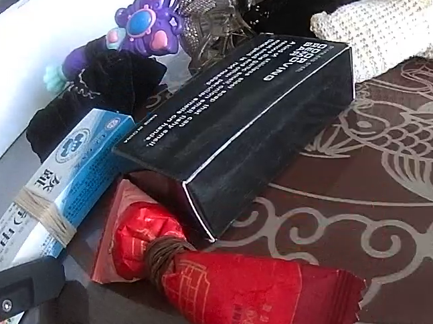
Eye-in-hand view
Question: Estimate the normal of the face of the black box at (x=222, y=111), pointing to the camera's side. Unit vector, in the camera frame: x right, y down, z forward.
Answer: (-0.36, -0.73, -0.58)

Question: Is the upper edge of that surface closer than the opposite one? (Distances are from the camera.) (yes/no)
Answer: no

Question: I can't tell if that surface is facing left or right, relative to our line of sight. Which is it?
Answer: left

